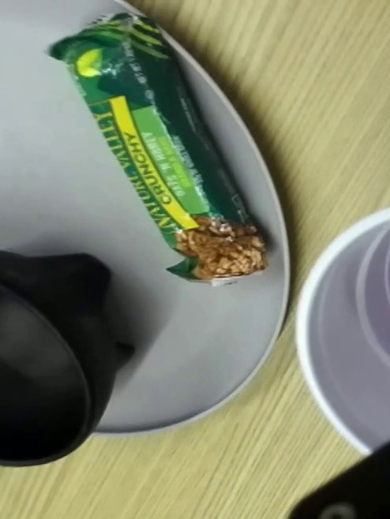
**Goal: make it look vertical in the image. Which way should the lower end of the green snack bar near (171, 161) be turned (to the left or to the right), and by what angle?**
Turn it 30 degrees left.

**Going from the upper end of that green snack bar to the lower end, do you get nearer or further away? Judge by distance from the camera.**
Further away.

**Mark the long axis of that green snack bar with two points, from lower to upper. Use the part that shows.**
(238, 279) and (91, 20)

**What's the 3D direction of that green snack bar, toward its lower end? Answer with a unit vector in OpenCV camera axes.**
x=0.44, y=0.85, z=0.28

